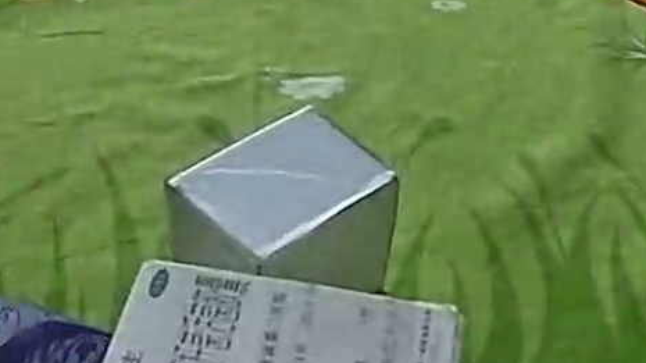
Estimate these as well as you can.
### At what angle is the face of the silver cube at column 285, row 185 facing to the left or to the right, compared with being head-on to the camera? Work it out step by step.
Normal (right, down, forward): x=0.06, y=-0.72, z=-0.69
Result: 2° to the right

